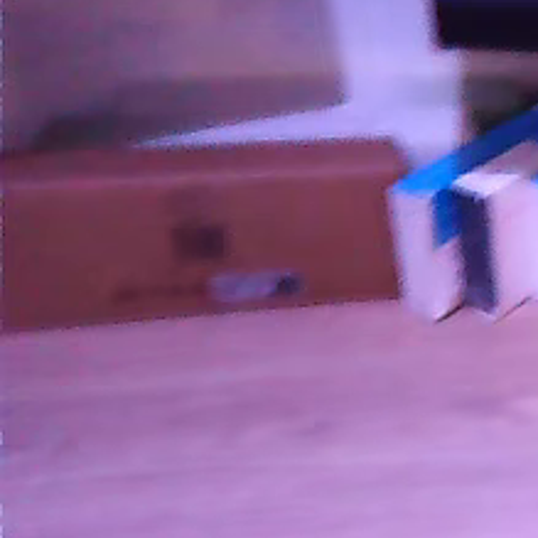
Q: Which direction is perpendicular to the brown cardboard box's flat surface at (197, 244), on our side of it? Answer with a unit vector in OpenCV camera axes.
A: (0.01, 0.50, -0.86)
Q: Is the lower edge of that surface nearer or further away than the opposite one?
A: further away
